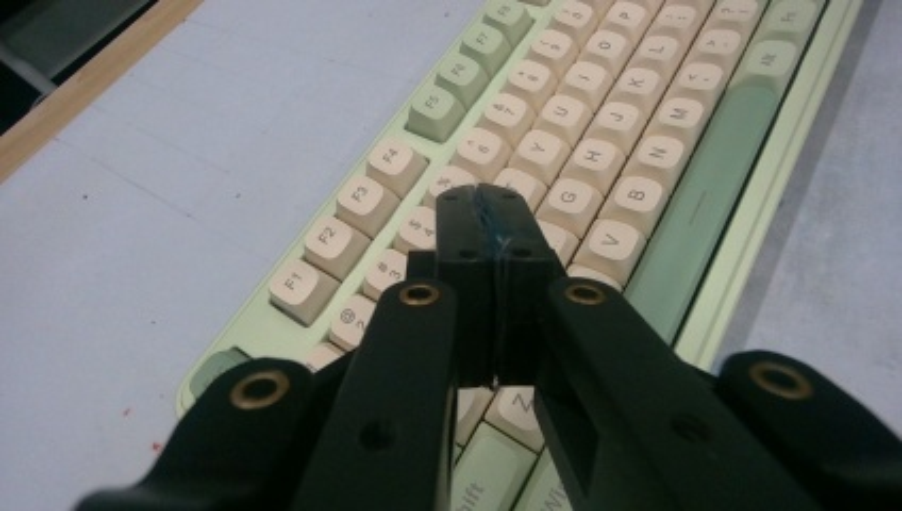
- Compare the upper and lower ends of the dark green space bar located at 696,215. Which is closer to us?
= The lower end
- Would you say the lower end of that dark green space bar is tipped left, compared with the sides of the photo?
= Yes
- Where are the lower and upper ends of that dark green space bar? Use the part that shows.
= 641,329 and 758,84
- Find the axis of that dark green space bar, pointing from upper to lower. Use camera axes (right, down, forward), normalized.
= (-0.53, 0.80, -0.29)
